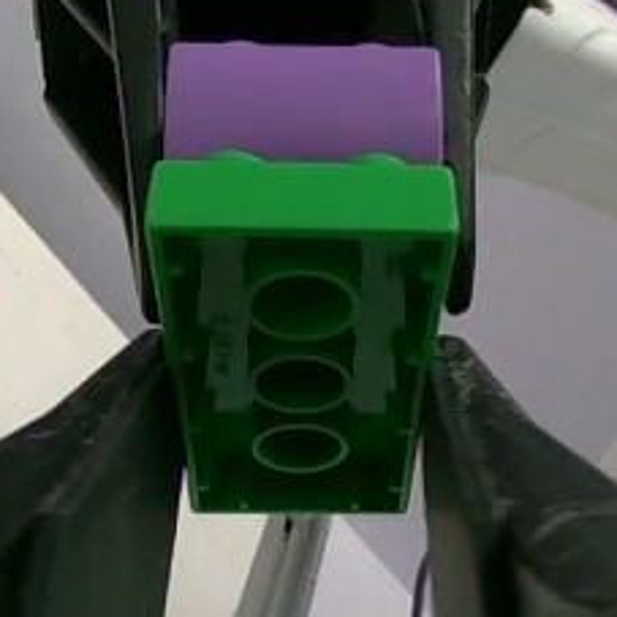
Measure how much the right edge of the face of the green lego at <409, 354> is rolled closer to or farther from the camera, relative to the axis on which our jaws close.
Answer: 2 degrees farther
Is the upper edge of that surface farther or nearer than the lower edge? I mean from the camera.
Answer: nearer
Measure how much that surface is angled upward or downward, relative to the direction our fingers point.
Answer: 5 degrees up
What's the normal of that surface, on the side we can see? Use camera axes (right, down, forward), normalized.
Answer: (0.01, 0.76, -0.65)
